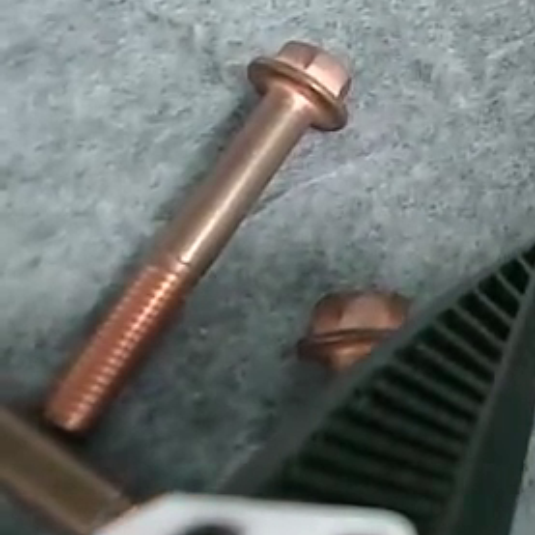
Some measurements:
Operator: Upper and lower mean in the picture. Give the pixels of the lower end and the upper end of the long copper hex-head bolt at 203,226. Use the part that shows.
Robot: 62,428 and 325,52
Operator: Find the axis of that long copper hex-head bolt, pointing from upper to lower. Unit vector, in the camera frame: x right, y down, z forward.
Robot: [-0.50, 0.85, -0.17]
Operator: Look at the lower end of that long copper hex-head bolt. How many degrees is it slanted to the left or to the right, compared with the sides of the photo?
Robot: 35° left
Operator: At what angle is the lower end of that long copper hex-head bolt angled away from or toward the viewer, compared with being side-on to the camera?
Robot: 11° toward
